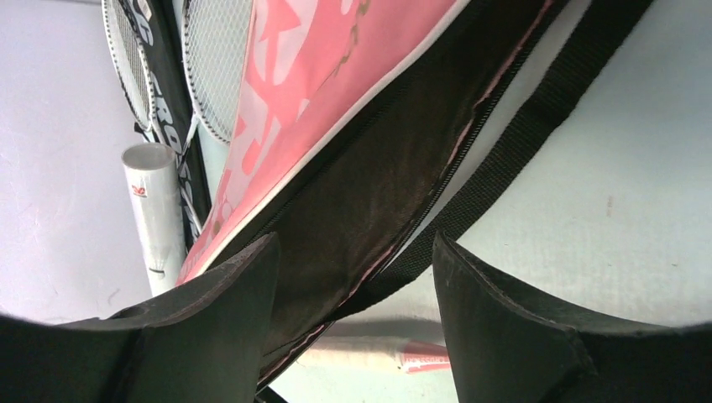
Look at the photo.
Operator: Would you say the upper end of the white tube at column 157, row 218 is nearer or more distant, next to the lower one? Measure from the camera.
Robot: nearer
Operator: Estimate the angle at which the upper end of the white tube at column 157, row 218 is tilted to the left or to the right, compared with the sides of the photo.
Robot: left by 9°
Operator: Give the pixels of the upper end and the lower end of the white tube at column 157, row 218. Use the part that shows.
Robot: column 146, row 143 and column 169, row 292
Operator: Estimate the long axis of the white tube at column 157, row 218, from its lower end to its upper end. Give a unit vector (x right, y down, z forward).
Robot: [0.21, -0.78, -0.60]
